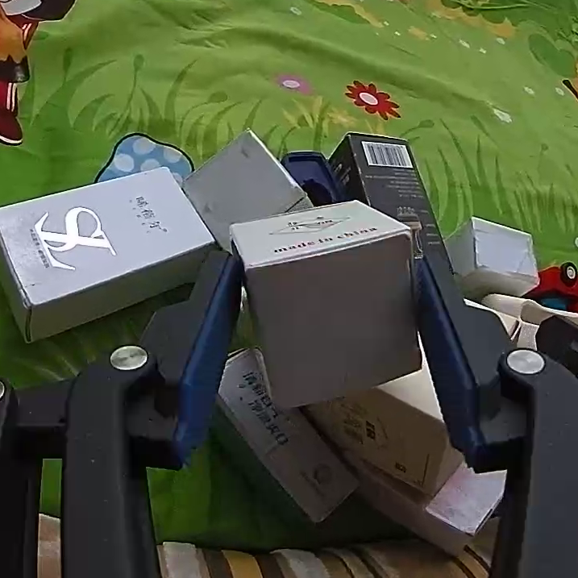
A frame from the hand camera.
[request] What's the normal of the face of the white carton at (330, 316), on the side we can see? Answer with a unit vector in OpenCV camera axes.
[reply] (0.11, 0.37, -0.92)
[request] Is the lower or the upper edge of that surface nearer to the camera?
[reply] upper
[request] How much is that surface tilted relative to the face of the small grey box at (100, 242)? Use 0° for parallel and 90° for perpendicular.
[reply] 55 degrees
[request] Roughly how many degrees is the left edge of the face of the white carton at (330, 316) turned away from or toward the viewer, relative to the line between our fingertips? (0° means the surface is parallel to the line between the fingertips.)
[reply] 10 degrees toward
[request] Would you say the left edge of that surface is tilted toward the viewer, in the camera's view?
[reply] yep
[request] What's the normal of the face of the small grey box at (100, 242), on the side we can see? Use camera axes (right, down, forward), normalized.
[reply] (0.45, -0.47, -0.76)
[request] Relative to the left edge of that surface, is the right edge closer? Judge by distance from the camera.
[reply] nope
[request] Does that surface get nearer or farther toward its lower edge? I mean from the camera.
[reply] nearer
